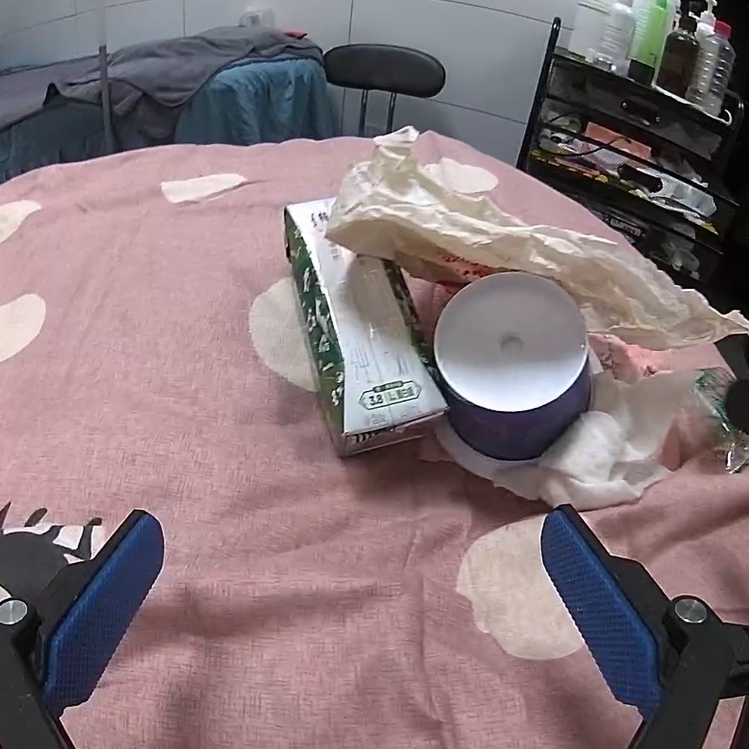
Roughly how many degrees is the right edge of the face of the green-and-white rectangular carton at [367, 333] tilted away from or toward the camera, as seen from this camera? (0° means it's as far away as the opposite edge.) Away by 3°.
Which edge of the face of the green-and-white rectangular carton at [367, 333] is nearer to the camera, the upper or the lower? Lower.
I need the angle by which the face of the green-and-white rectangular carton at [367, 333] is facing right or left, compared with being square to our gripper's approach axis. Right by 1°.
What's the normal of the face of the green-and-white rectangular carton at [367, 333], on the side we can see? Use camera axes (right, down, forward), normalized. (0.06, -0.37, -0.93)
